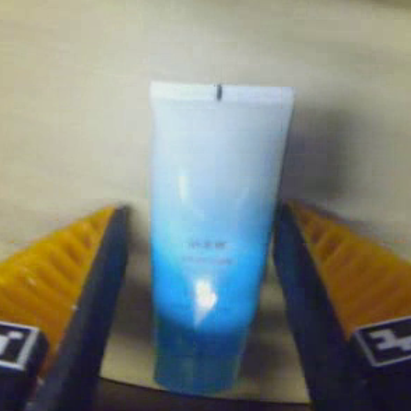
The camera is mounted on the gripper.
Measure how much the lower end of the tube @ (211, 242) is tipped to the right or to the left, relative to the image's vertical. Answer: 6 degrees to the left
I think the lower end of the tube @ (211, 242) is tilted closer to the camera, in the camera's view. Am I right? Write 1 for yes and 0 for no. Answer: 0
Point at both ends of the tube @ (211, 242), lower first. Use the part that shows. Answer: (193, 393) and (226, 84)
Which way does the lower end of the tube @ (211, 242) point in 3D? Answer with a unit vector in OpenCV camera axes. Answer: [-0.07, 0.93, 0.35]
